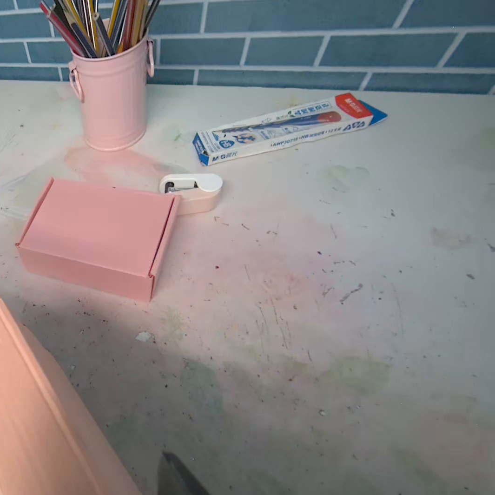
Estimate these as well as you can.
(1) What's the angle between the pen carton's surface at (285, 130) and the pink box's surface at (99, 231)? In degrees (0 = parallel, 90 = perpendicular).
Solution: 3°
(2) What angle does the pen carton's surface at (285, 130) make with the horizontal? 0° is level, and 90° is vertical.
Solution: 2°
